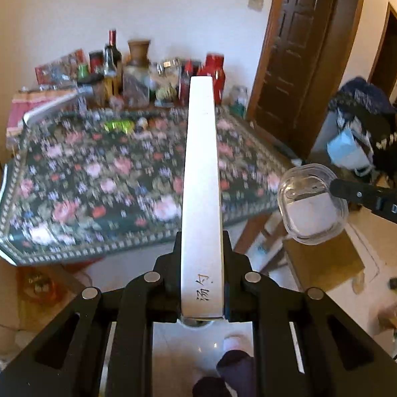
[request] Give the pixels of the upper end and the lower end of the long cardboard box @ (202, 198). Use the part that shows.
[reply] (203, 76) and (201, 321)
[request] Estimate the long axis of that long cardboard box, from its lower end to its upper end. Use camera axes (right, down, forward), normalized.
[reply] (0.01, -0.91, 0.41)
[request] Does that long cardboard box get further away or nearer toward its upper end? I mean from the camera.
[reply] Further away.
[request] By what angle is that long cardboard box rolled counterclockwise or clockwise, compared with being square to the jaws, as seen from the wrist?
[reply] 0°.
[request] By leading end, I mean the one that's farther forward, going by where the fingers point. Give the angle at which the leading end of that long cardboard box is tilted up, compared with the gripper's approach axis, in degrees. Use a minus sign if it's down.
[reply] 47
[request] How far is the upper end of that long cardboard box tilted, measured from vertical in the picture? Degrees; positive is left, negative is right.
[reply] 0
